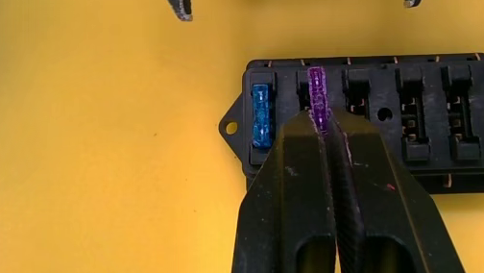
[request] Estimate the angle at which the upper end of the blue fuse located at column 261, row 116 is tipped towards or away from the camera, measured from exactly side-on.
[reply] Away by 5°.
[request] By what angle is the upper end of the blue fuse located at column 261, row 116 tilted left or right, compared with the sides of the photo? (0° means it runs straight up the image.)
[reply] Left by 1°.
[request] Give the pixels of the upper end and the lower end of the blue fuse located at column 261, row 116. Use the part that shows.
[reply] column 261, row 84 and column 262, row 148
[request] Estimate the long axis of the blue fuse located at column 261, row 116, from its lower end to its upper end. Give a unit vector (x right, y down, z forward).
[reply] (-0.01, -1.00, 0.04)
